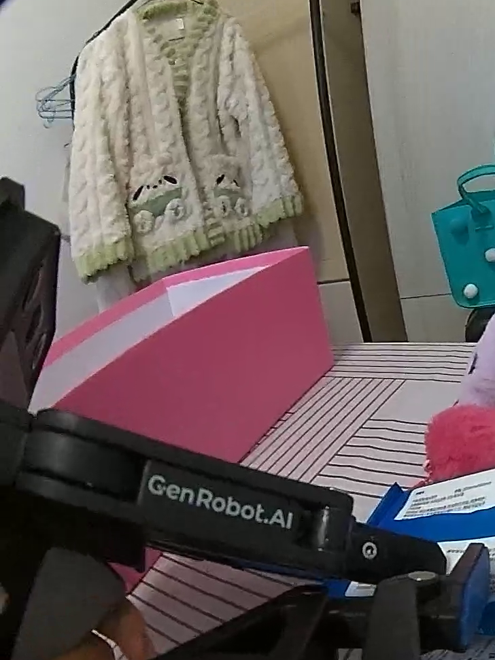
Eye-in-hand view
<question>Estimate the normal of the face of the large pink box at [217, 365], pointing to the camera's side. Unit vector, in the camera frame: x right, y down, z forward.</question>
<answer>(0.75, -0.06, -0.66)</answer>
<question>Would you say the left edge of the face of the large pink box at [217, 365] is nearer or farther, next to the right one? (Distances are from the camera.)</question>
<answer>nearer</answer>
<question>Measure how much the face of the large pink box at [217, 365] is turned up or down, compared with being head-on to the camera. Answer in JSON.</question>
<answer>{"direction": "up", "degrees": 3}</answer>
